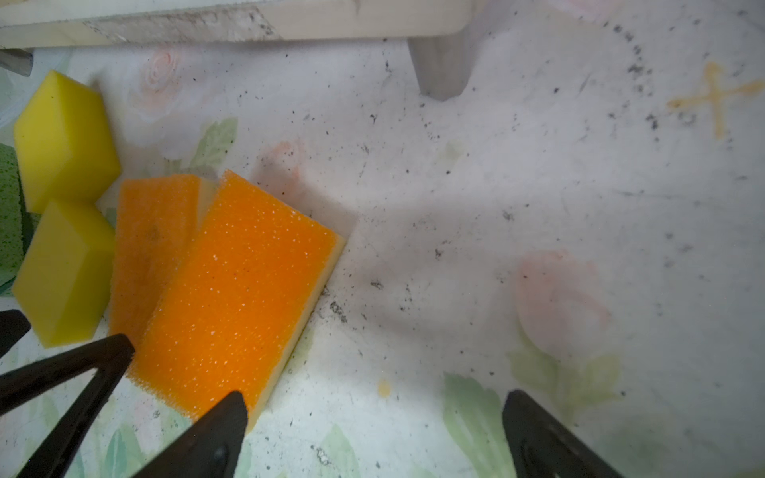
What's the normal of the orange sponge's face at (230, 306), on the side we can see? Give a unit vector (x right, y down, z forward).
x=-0.08, y=-0.09, z=-0.99
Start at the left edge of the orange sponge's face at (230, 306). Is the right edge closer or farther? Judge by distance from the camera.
Closer
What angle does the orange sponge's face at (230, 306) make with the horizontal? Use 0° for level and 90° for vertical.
14°
